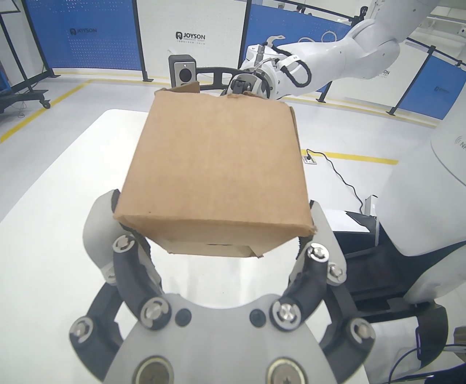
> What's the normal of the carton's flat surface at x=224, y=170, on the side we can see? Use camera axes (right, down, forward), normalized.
[0.10, -0.44, -0.89]
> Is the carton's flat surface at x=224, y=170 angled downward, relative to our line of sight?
no
